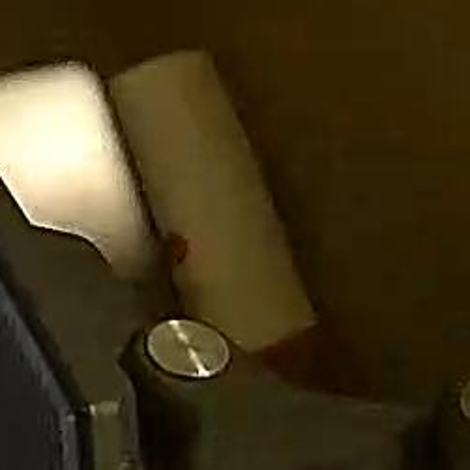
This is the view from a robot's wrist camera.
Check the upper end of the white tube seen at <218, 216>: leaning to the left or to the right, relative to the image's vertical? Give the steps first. Ends: upper <144, 56>; lower <285, 378>
Result: Left.
